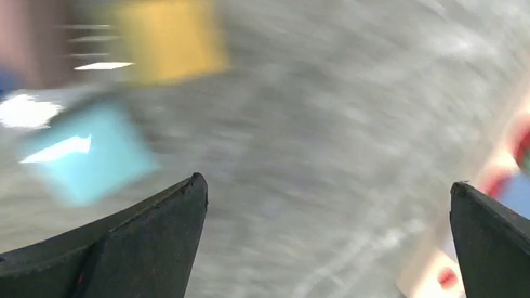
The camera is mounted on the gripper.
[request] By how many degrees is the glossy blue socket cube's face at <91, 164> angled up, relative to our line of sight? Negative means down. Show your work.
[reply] Normal (right, down, forward): (0.30, 0.31, -0.90)
Result: -20
